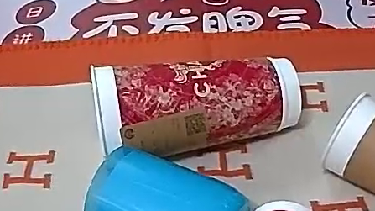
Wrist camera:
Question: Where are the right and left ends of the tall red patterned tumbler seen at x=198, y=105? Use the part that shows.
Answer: x=303, y=100 and x=93, y=112

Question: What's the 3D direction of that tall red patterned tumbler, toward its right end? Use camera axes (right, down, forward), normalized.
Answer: [0.97, -0.05, 0.25]

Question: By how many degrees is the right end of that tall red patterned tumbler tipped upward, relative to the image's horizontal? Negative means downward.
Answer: 3

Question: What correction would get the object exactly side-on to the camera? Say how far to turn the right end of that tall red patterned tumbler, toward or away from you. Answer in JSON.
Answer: {"turn": "toward", "degrees": 16}

